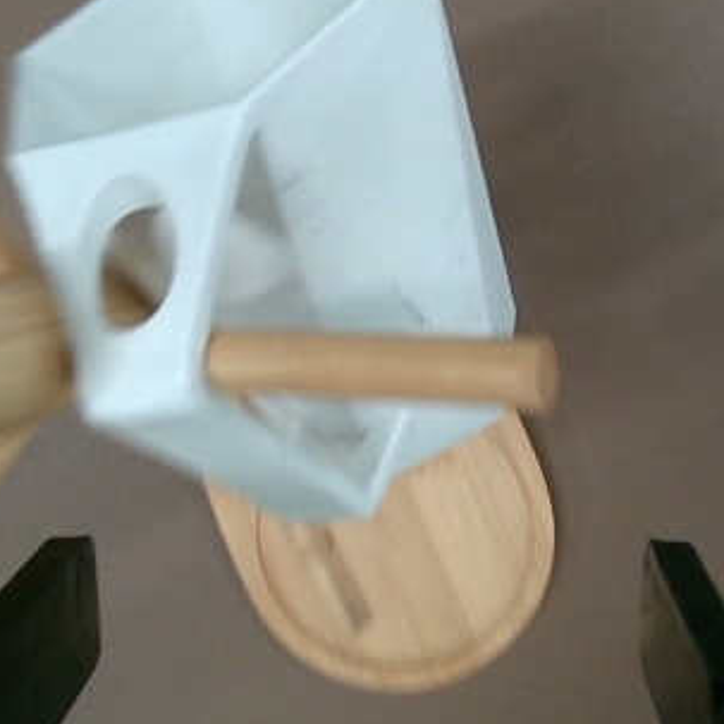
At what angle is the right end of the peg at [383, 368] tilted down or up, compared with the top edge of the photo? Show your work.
Ends: right [558, 376]; left [206, 359]
Result: Down by 3°.

